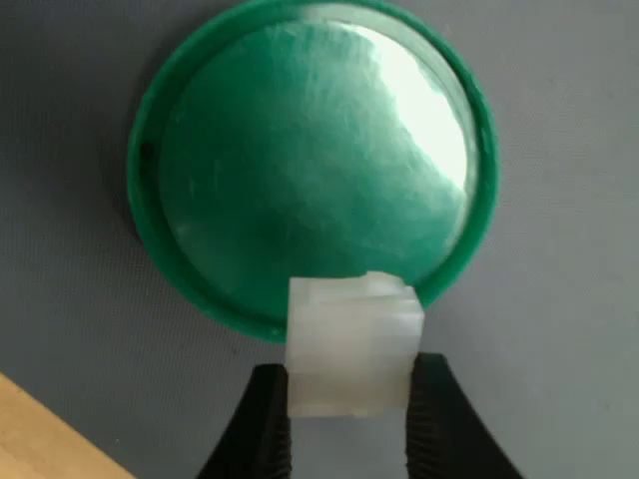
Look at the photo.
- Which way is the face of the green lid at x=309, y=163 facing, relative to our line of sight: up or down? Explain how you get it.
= Normal (right, down, forward): x=0.07, y=0.42, z=-0.91
Result: Down
